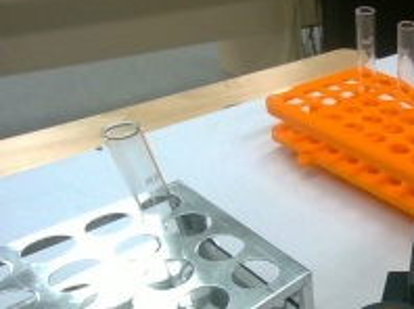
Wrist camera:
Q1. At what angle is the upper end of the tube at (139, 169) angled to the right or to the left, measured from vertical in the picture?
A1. 27° to the left

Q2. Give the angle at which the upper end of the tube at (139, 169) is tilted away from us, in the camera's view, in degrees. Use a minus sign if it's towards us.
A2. -29

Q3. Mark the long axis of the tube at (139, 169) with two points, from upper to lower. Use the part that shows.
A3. (115, 123) and (162, 213)

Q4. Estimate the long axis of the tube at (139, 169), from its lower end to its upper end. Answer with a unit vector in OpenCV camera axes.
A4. [-0.26, -0.83, -0.49]

